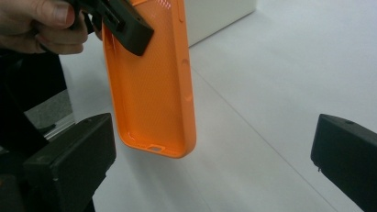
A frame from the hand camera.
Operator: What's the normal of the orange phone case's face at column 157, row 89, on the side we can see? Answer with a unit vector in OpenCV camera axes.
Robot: (-0.54, 0.24, -0.81)
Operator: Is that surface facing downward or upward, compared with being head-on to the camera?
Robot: downward
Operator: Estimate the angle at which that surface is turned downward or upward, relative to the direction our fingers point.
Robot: upward by 1°
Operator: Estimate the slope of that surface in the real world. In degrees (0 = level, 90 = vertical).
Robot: 52°
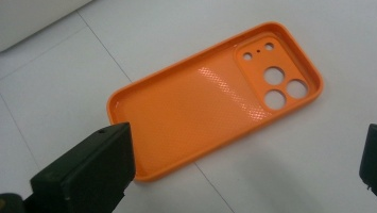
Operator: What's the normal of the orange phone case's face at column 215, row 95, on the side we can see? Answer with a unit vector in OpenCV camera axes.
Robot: (-0.18, -0.38, -0.91)
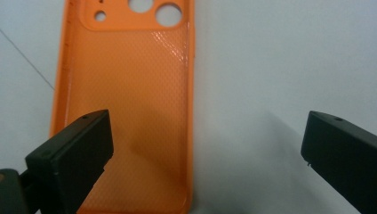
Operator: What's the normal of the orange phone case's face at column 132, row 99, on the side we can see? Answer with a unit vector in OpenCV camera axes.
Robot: (0.00, -0.16, -0.99)
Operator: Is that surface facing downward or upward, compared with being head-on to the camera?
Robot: upward
